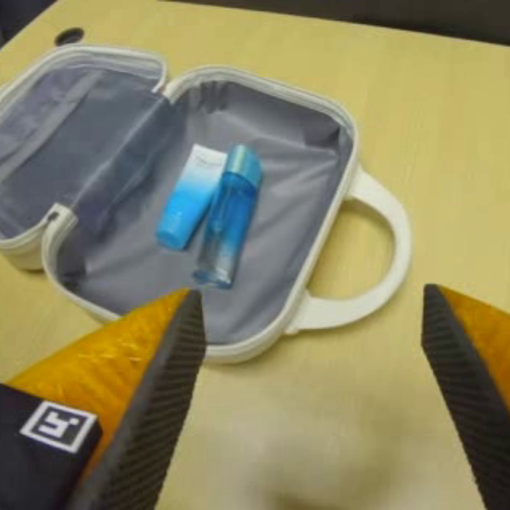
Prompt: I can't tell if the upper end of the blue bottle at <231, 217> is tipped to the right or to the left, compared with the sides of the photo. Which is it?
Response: right

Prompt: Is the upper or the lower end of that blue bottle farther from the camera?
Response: upper

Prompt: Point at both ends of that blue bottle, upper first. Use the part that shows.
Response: <249, 146> and <213, 288>

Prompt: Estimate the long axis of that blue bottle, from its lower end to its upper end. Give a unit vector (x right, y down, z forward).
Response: x=0.16, y=-0.90, z=0.40

